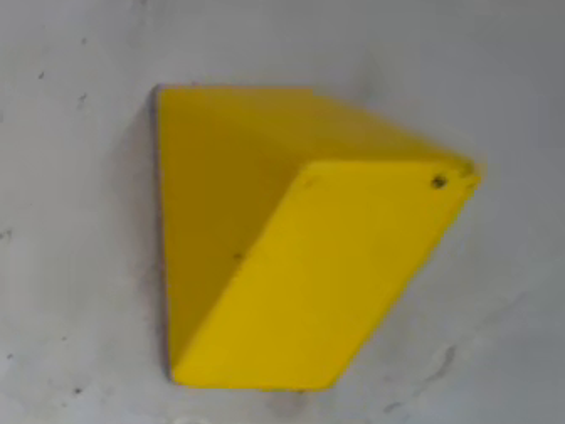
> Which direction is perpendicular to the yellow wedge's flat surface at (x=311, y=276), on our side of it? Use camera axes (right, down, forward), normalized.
x=0.56, y=0.40, z=-0.73
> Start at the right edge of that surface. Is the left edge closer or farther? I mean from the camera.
Closer.
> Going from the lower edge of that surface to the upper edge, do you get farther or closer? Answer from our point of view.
Closer.
